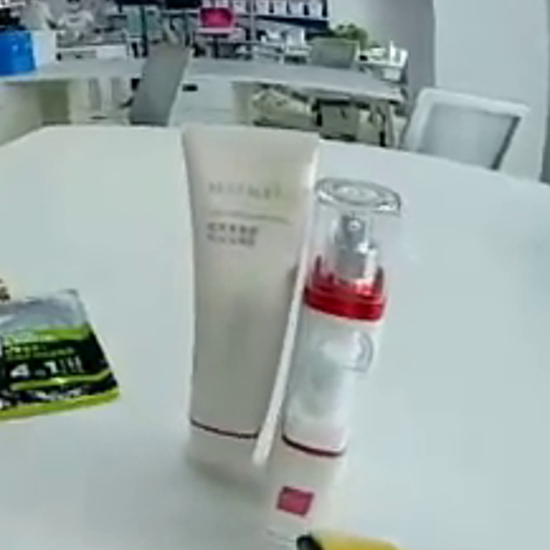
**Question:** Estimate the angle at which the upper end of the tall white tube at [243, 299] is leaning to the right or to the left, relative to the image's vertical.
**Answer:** right by 5 deg

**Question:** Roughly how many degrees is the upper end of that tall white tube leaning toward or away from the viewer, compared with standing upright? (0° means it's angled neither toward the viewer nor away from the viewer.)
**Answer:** away by 3 deg

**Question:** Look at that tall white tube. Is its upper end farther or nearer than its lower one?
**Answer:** nearer

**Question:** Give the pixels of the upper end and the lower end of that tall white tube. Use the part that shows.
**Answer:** [250, 127] and [219, 470]

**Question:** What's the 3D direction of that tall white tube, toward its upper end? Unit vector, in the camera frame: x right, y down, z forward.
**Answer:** x=0.10, y=-0.92, z=-0.38

